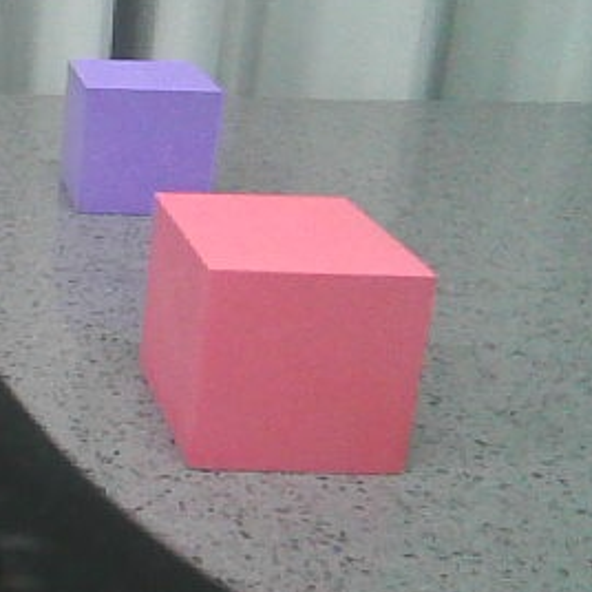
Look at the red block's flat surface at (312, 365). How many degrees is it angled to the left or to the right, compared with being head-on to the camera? 22 degrees right
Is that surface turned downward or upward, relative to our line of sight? Down
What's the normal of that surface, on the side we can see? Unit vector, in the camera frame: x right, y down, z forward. x=0.32, y=0.43, z=-0.84
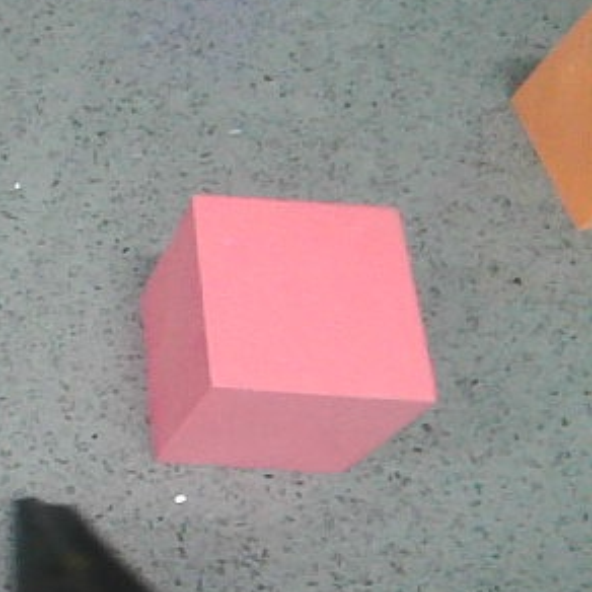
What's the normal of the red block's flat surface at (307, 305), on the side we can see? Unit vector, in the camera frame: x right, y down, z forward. x=0.36, y=-0.47, z=-0.80
